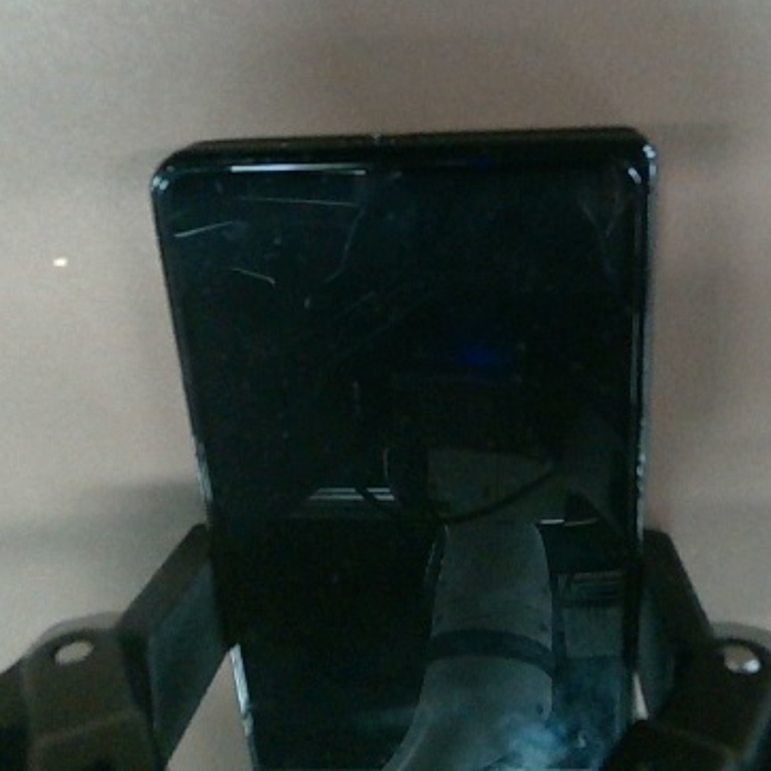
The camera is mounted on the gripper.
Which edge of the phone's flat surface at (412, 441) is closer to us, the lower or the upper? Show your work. Normal (right, down, forward): x=-0.15, y=0.43, z=-0.89
Result: Upper.
